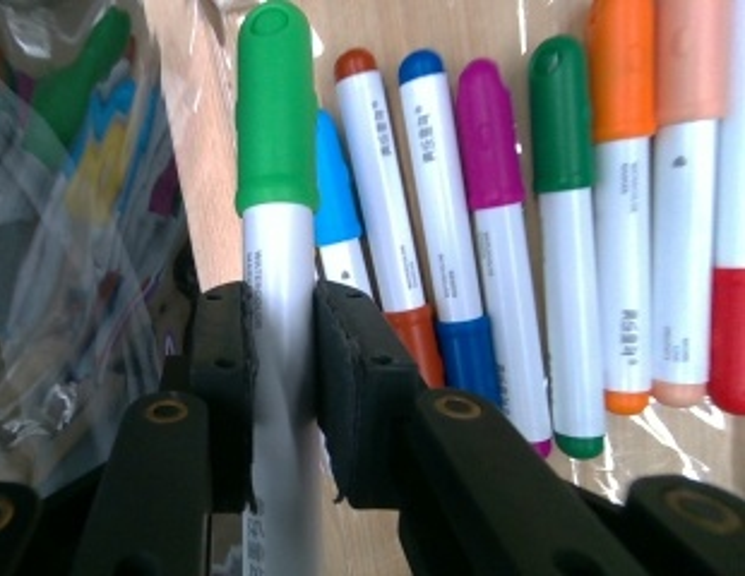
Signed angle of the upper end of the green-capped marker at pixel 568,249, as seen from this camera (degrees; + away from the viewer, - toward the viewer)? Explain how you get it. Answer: Ends: upper 554,37; lower 581,458
Axis, lower to upper (right, down, forward): [-0.10, -0.98, -0.15]
Result: -7
